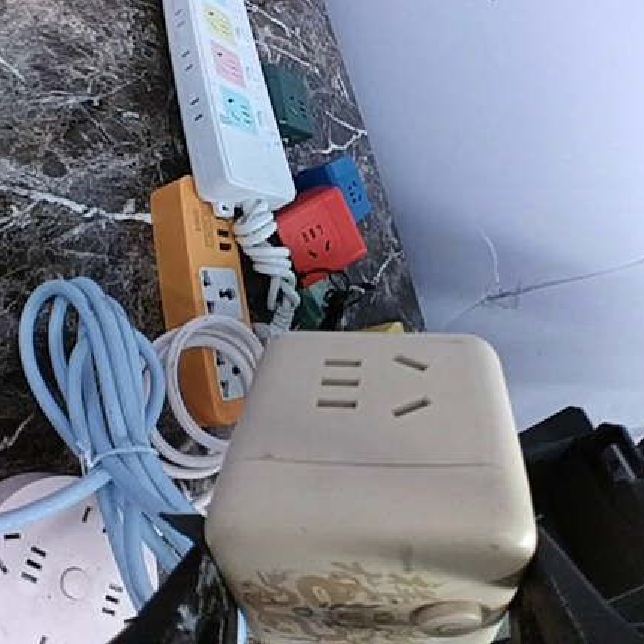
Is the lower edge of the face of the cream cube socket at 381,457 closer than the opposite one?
Yes.
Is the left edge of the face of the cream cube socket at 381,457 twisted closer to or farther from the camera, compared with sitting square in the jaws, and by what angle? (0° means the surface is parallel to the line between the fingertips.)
1° closer to the camera.
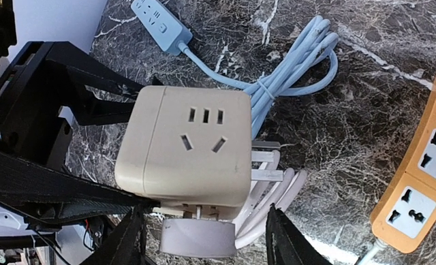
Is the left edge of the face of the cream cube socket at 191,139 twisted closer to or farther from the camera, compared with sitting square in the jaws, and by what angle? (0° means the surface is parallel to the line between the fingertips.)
1° closer to the camera.
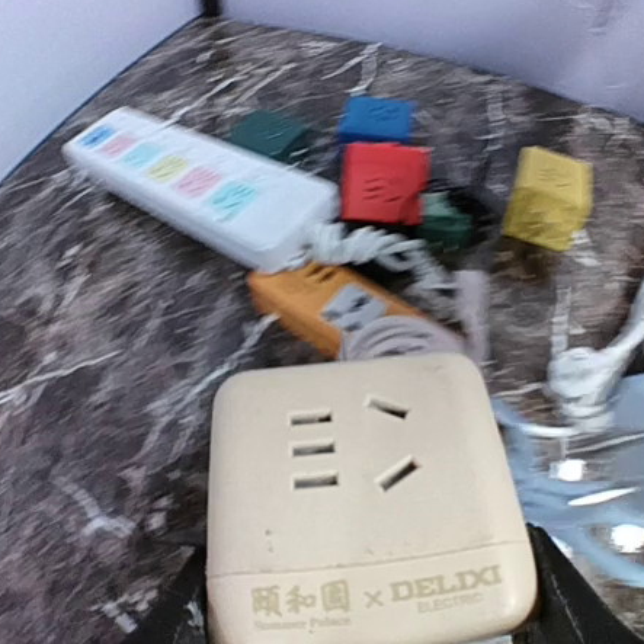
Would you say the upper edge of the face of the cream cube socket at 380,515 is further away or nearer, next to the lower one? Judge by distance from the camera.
Further away.
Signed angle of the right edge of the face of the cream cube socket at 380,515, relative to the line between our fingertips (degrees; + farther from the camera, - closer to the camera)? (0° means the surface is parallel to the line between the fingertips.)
1
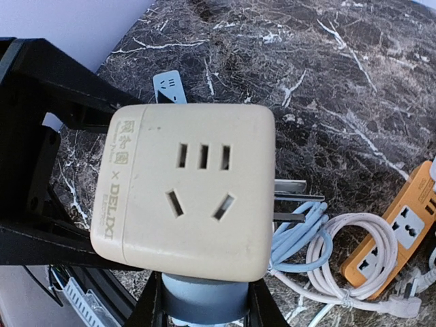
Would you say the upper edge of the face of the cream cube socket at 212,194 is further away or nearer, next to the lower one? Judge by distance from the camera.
Further away.
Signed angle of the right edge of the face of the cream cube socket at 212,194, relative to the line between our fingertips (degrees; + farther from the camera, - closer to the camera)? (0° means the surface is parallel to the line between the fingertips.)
-7
